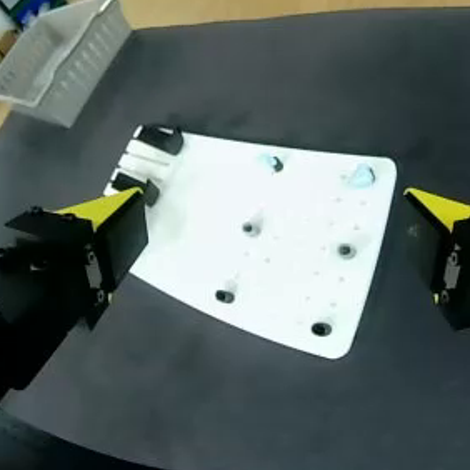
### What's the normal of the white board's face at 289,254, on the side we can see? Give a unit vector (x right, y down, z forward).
[-0.47, -0.27, -0.84]

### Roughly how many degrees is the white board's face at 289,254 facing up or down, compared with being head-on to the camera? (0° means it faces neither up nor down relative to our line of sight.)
Up by 13°

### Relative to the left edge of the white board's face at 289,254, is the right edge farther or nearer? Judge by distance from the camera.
Nearer

